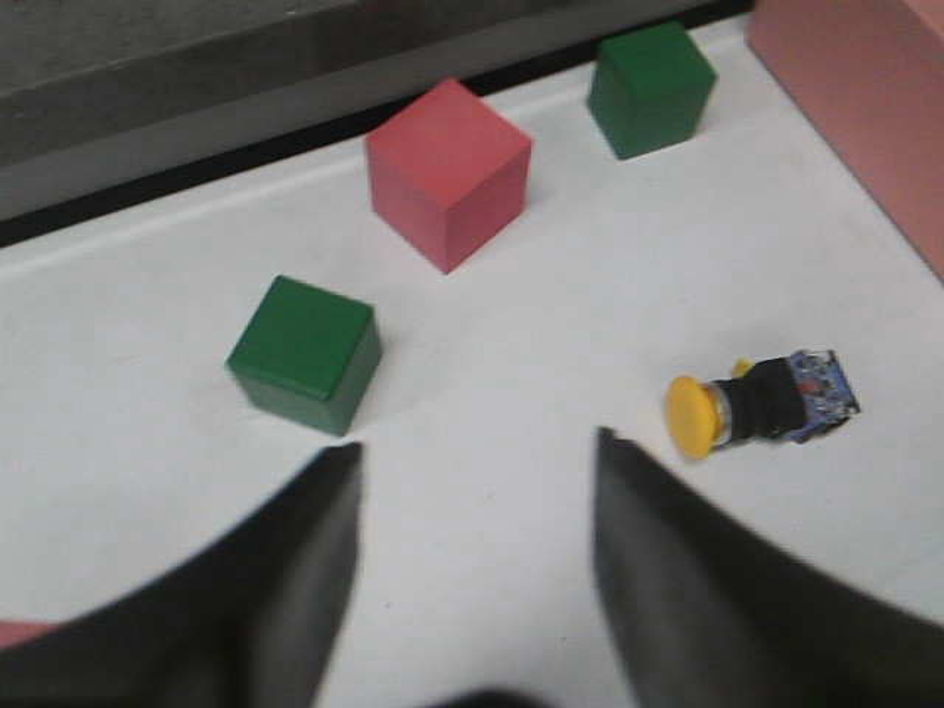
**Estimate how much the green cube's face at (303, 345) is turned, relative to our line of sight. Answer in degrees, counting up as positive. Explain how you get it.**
Normal (right, down, forward): x=0.02, y=-0.40, z=-0.92
Result: 25

